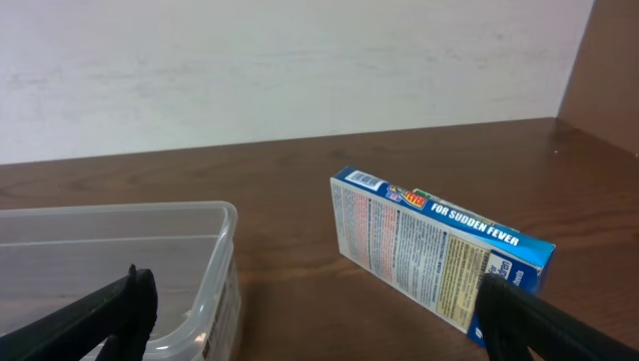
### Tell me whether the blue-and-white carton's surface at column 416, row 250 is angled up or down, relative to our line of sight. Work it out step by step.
Normal (right, down, forward): [-0.71, 0.45, -0.54]
Result: down

